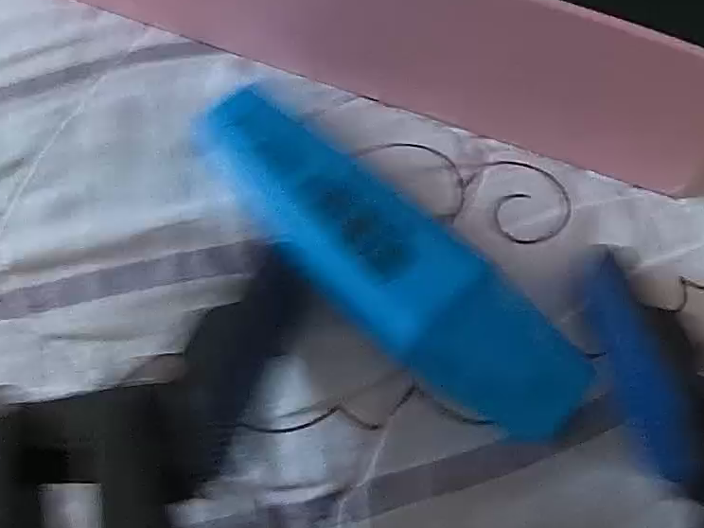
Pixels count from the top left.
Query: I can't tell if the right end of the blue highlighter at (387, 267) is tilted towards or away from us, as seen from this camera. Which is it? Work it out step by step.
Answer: Ends: right (571, 416); left (214, 105)
Axis, left to right (right, down, forward): (0.68, 0.63, -0.38)
Result: Towards us.
